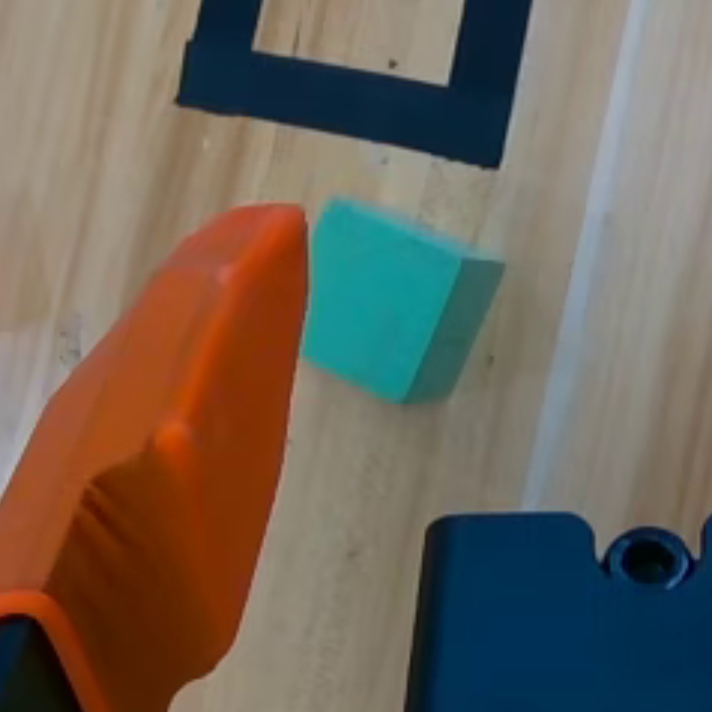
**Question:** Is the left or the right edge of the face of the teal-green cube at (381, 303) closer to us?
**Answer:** right

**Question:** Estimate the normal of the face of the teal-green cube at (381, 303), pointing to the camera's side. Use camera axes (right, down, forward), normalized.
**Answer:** [-0.38, 0.03, -0.92]

